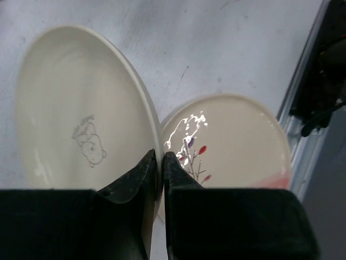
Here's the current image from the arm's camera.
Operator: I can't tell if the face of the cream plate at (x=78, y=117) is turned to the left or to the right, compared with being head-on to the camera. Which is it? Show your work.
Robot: Normal (right, down, forward): (-0.31, 0.20, -0.93)
Result: To the left.
